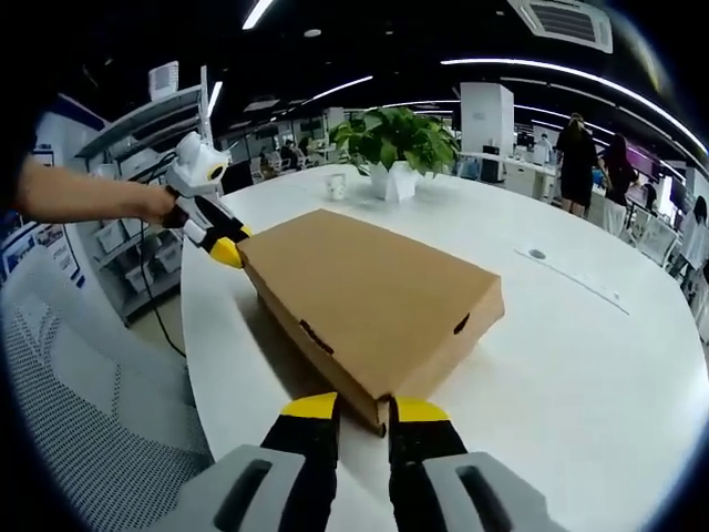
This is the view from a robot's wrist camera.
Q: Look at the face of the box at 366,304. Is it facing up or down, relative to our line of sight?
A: up
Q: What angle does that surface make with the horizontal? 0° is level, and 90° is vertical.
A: 4°
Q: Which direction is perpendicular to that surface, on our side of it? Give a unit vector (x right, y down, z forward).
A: [-0.15, -0.83, -0.54]
